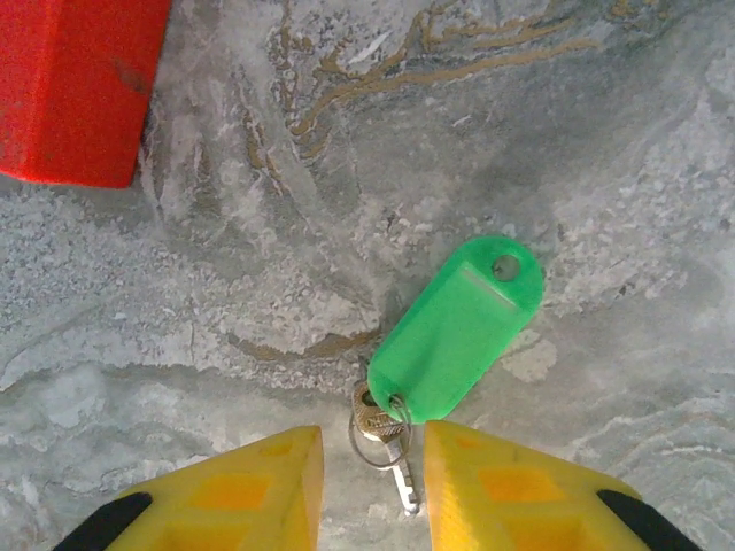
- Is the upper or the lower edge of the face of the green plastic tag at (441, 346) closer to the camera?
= Upper
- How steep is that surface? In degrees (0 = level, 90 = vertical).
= 2°
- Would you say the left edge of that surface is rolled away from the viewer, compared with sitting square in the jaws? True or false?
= True
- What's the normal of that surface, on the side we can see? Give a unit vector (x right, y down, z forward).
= x=-0.17, y=0.14, z=-0.98
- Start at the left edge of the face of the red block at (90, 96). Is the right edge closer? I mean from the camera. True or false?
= False
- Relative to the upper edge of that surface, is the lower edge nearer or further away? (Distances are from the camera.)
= Further away
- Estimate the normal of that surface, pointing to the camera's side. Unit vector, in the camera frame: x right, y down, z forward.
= x=0.93, y=0.34, z=-0.16
